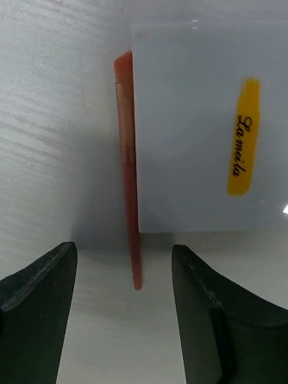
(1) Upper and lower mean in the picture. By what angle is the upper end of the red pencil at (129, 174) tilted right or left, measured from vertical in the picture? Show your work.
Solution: Ends: upper (121, 51); lower (137, 289)
Result: 4° left
